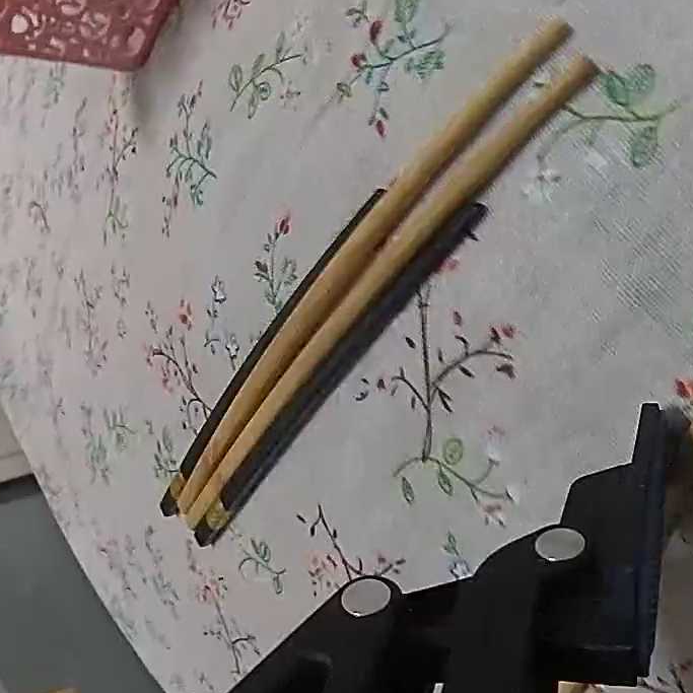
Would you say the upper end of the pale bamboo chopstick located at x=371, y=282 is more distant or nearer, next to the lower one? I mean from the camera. Nearer
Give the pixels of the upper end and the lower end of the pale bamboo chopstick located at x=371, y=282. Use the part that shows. x=591, y=60 and x=187, y=526
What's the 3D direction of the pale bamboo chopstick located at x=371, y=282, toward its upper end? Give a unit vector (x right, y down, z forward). [0.52, -0.56, -0.64]
